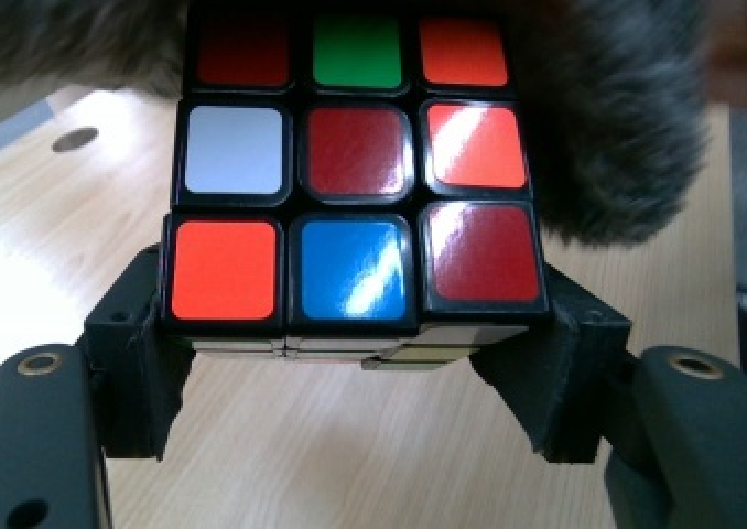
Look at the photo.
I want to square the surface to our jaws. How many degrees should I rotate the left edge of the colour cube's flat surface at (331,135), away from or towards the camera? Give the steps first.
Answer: Normal (right, down, forward): x=0.20, y=-0.21, z=-0.96
Line between the fingertips: x=0.98, y=0.00, z=0.19
Result: Turn it away from the camera by 1 deg.
